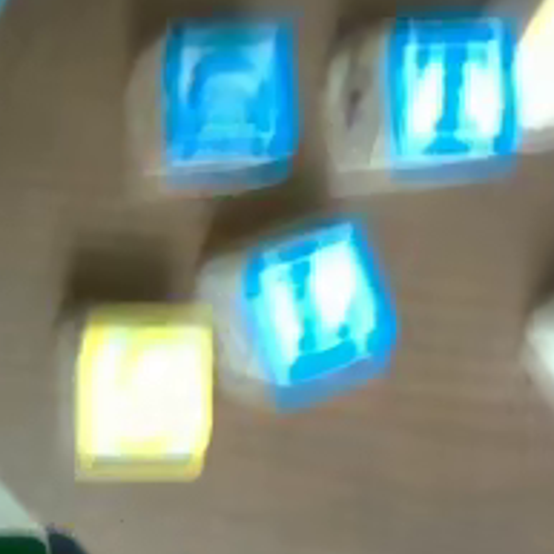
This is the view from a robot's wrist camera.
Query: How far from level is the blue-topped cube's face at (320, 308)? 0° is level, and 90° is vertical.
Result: 4 degrees
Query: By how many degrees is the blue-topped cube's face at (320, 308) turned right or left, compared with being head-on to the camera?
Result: 23 degrees right
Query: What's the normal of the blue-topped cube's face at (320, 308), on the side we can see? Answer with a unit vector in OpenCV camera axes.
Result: [0.35, -0.05, -0.94]
